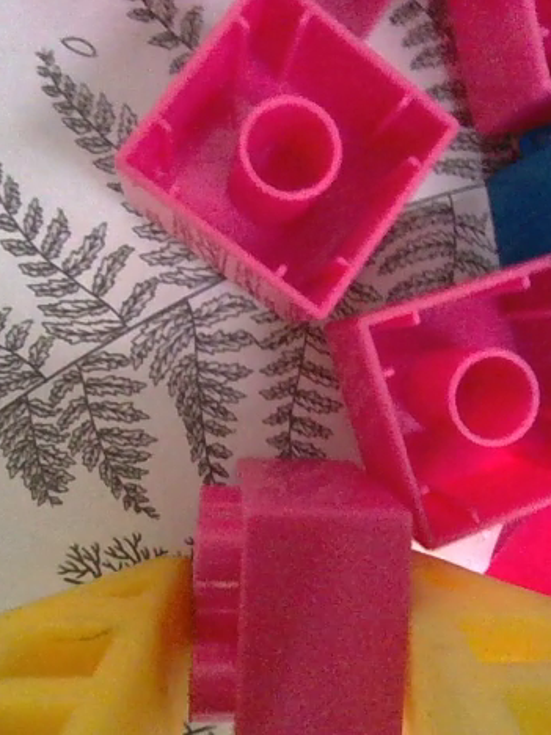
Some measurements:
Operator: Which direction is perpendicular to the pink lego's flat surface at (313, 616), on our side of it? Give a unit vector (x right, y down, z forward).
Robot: x=0.08, y=0.03, z=-1.00
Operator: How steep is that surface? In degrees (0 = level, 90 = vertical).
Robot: 4 degrees
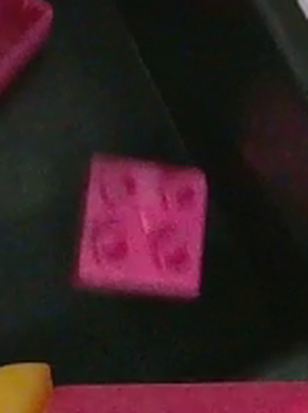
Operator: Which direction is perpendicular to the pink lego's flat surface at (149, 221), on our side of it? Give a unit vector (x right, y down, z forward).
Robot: x=0.17, y=-0.15, z=-0.97
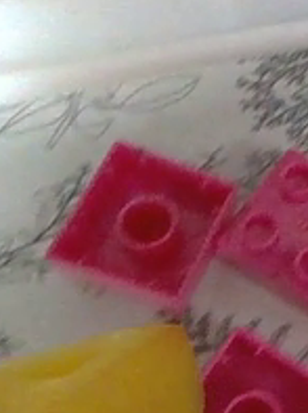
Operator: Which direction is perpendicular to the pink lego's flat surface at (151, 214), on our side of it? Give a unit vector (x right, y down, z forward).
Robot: x=-0.07, y=-0.19, z=-0.98
